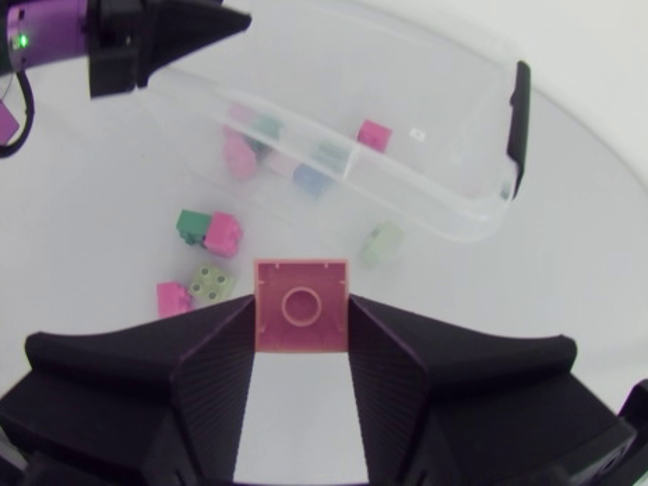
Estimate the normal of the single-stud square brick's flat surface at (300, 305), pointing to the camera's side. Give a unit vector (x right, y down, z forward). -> x=-0.01, y=-0.06, z=-1.00
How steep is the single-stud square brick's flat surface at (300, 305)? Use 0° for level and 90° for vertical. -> 18 deg
